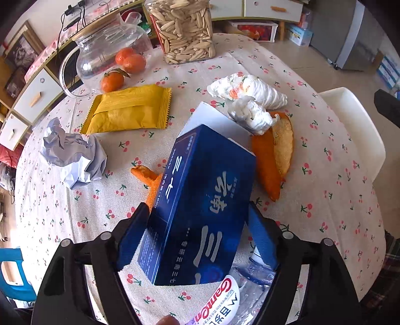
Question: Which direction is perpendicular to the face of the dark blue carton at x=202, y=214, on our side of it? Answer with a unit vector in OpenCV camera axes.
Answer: x=0.41, y=-0.13, z=-0.90

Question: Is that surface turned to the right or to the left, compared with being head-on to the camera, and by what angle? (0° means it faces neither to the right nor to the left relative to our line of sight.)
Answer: Right by 25 deg

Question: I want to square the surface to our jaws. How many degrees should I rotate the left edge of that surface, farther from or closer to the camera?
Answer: Turn it farther from the camera by 22 deg

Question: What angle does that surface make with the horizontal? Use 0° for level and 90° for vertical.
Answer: 32 deg

